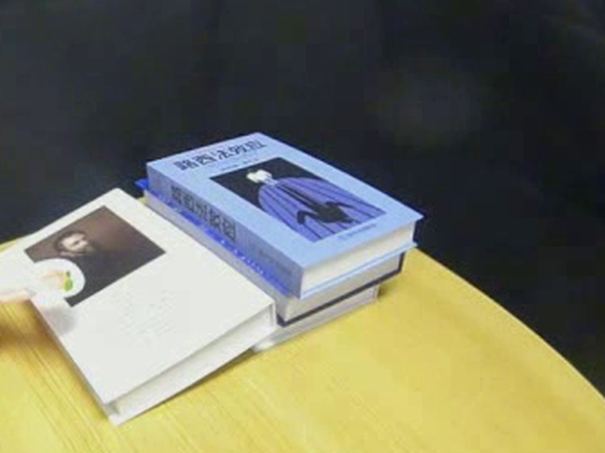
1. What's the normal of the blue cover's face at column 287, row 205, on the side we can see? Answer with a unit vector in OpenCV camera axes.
x=0.08, y=-0.86, z=-0.51
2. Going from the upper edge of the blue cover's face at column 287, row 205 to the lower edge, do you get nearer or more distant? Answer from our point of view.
nearer
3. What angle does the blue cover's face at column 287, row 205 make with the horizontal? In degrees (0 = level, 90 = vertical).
3 deg
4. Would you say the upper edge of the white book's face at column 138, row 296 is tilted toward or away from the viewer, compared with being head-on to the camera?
away from the viewer
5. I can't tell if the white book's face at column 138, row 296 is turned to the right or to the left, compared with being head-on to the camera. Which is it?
to the left
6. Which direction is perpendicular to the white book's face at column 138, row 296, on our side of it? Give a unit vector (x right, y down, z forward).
x=-0.08, y=-0.78, z=-0.62
